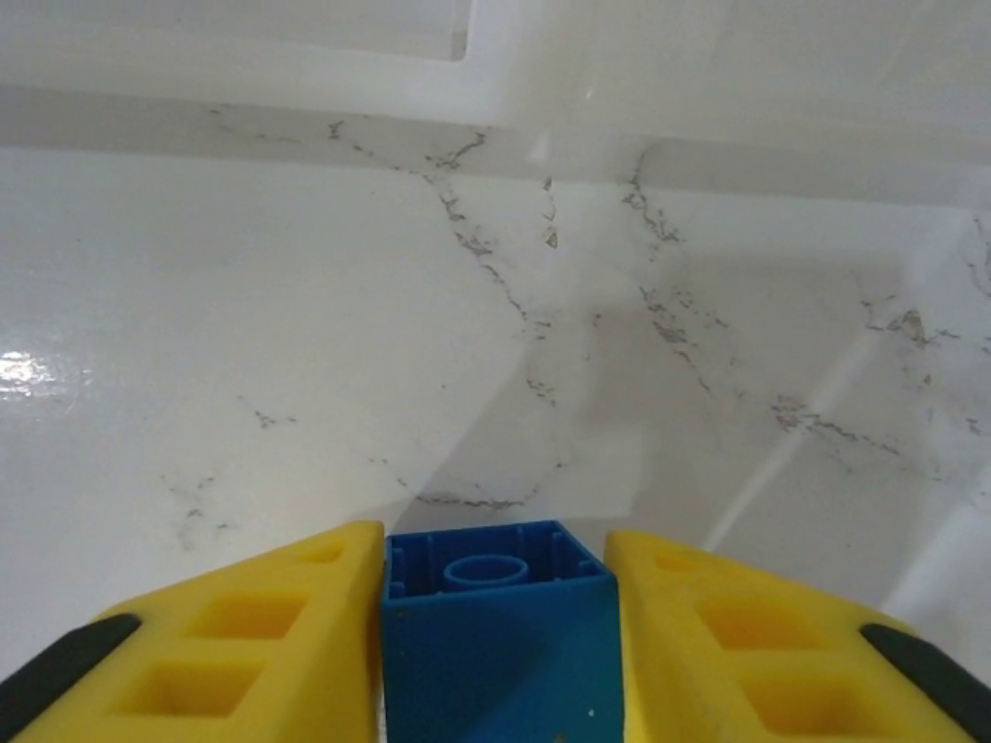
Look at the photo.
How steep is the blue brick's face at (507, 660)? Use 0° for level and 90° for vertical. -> 2°.
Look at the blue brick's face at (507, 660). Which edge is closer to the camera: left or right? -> The left edge.
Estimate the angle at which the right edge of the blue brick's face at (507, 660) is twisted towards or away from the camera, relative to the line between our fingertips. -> Away from the camera by 9°.
